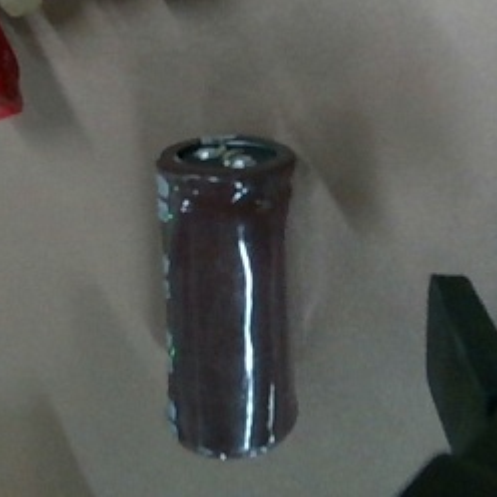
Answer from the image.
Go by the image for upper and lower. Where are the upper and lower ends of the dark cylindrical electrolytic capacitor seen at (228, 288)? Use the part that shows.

(219, 136) and (238, 459)

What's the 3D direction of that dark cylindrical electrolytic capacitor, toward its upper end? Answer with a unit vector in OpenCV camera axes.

(-0.05, -0.93, -0.38)

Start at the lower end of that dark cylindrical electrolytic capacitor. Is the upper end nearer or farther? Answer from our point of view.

nearer

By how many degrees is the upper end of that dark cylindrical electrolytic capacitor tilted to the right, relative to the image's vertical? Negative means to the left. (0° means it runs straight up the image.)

-3

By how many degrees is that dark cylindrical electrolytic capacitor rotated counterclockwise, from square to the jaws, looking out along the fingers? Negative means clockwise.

2

